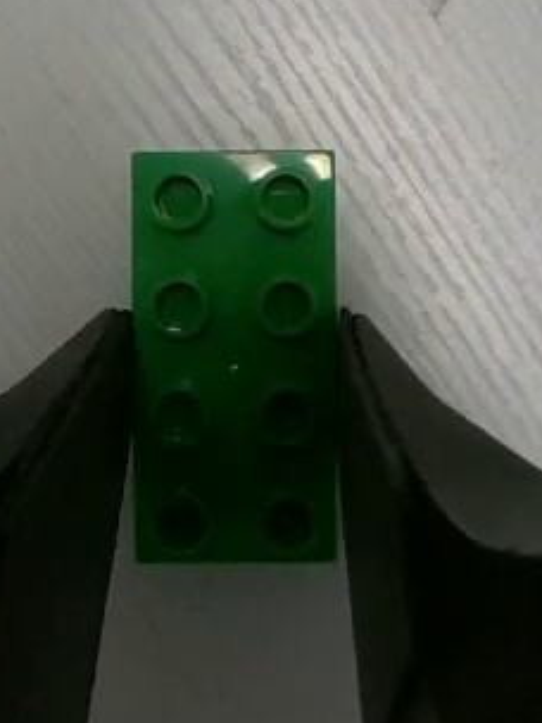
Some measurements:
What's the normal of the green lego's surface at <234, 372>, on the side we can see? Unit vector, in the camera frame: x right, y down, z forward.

(0.01, 0.12, -0.99)

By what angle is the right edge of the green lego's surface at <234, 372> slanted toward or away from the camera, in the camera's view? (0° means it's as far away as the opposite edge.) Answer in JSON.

{"direction": "toward", "degrees": 2}

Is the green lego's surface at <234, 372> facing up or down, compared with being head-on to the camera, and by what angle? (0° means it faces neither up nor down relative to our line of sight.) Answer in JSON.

{"direction": "down", "degrees": 7}

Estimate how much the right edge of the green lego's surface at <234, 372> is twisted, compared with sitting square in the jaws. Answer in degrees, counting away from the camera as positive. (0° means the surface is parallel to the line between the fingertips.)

1

